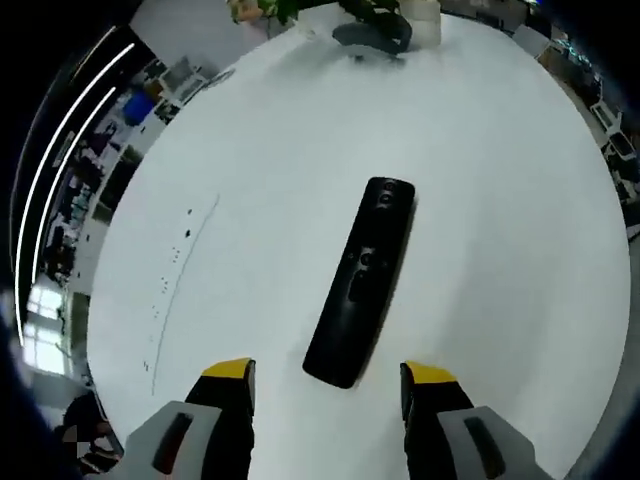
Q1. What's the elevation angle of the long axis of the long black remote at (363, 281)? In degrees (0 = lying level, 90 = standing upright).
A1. 1°

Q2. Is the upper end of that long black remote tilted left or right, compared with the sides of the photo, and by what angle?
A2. 17° right

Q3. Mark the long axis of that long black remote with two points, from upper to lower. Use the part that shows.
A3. (392, 178) and (327, 383)

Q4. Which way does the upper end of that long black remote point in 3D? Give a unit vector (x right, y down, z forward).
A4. (0.33, -0.92, 0.23)

